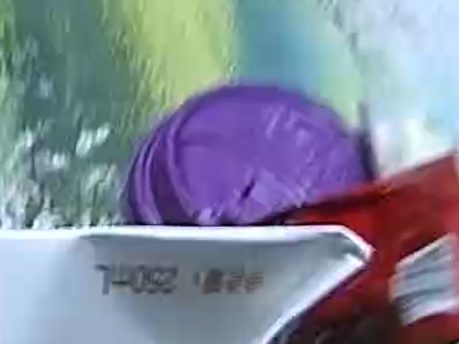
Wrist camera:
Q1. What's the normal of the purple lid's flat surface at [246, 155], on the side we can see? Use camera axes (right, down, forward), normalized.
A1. x=0.32, y=-0.50, z=-0.80

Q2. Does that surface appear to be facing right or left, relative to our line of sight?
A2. Right

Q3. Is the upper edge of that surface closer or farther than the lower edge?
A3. Farther

